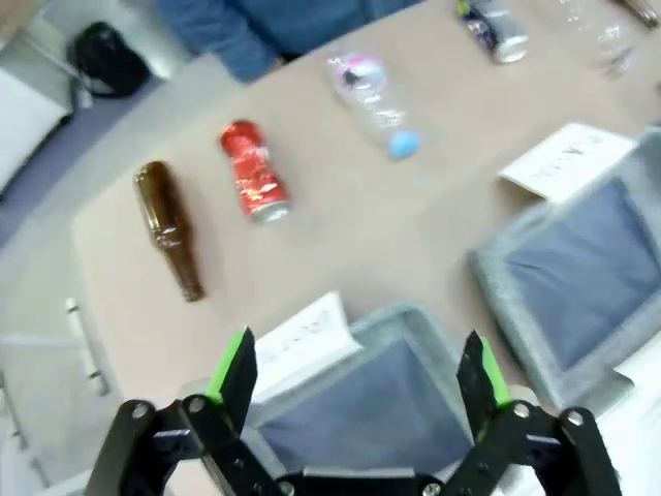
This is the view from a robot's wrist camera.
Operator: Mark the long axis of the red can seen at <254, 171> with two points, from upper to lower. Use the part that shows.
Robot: <235, 121> and <273, 220>
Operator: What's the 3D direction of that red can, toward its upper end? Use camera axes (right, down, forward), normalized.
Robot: [-0.38, -0.90, 0.18]
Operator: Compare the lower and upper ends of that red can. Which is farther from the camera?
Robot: upper
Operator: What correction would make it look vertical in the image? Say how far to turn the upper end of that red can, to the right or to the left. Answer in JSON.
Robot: {"turn": "right", "degrees": 21}
